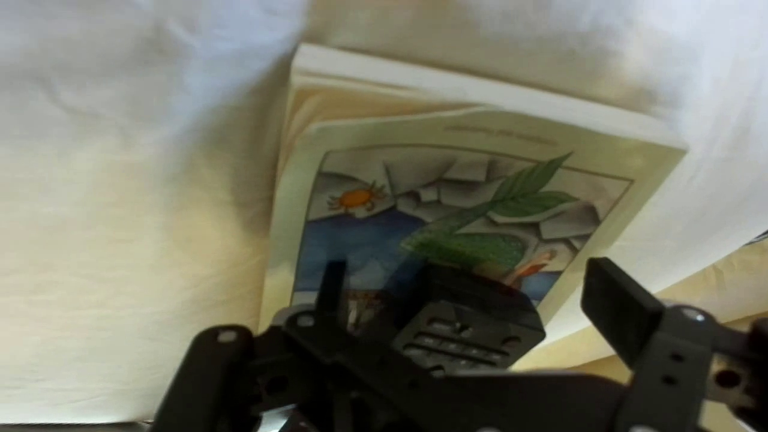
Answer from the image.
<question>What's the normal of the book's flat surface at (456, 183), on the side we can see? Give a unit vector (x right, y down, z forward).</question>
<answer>x=0.18, y=0.67, z=-0.72</answer>
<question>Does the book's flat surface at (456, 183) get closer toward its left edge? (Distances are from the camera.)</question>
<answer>yes</answer>
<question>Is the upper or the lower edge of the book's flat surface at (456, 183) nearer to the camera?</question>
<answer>the upper edge</answer>
